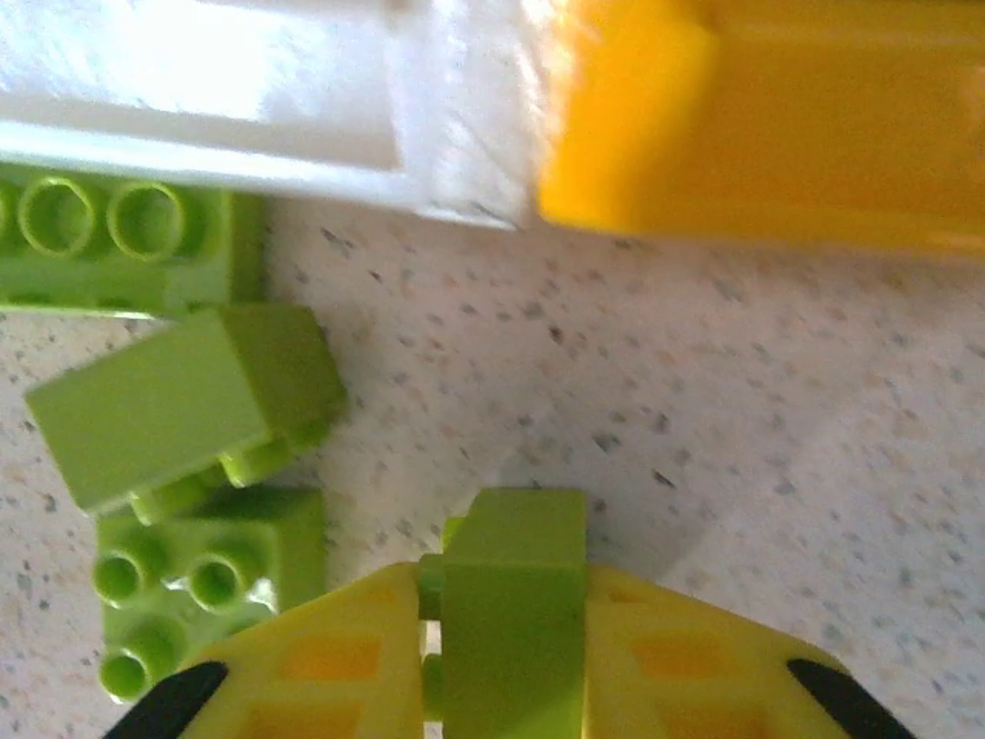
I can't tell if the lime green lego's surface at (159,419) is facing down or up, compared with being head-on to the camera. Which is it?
down

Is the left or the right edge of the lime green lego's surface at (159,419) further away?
the left edge

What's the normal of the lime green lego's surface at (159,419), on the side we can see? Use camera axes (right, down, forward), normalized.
(-0.10, 0.10, -0.99)

